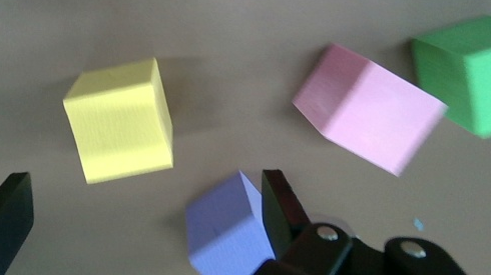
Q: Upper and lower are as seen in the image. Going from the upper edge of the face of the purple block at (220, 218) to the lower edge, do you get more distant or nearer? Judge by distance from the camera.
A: Nearer
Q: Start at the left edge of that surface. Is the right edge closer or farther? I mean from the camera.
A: Closer
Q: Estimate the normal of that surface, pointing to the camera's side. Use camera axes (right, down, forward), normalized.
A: (-0.55, -0.67, -0.49)
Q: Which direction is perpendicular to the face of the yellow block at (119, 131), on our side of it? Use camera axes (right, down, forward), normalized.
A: (0.21, 0.44, -0.87)
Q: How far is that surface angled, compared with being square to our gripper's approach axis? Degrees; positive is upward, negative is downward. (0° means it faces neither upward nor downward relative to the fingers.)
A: -5
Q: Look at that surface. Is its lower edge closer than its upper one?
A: No
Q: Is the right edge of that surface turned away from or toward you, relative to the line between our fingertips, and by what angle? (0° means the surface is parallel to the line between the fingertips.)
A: 2° away from me
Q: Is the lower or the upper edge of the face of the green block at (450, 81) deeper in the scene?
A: The lower edge
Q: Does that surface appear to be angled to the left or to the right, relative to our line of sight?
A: To the left
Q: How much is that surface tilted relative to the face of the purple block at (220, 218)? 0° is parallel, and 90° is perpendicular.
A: 69°
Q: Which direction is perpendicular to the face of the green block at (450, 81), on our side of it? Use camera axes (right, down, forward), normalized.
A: (-0.95, 0.30, -0.09)
